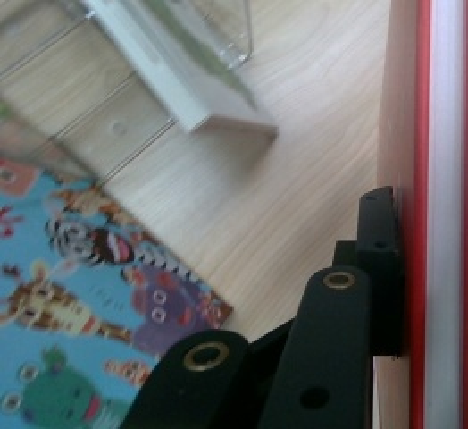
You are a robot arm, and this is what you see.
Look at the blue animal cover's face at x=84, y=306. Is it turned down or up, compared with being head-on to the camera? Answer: Up
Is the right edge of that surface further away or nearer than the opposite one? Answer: Further away
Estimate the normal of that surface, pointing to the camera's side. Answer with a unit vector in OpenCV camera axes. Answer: [0.62, -0.66, -0.42]
